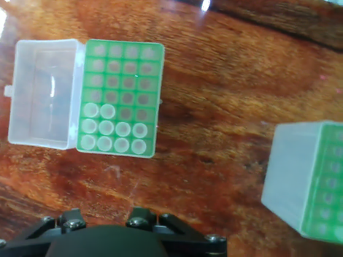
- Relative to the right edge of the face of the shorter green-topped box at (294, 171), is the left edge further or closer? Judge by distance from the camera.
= Further.
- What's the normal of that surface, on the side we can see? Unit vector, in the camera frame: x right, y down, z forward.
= [-0.98, -0.16, -0.09]
